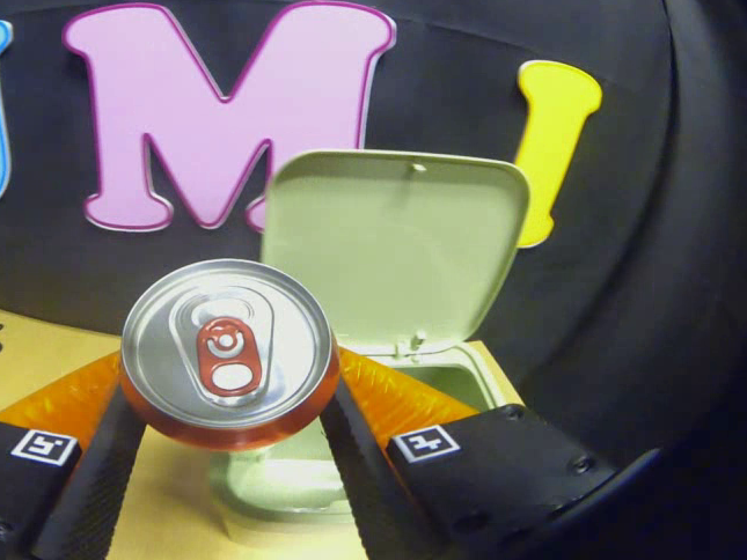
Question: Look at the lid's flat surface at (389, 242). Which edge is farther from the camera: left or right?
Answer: right

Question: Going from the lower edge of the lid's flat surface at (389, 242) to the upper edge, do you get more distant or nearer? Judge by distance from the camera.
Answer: nearer

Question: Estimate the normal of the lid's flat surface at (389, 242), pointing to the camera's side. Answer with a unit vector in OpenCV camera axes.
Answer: [0.17, 0.53, -0.83]

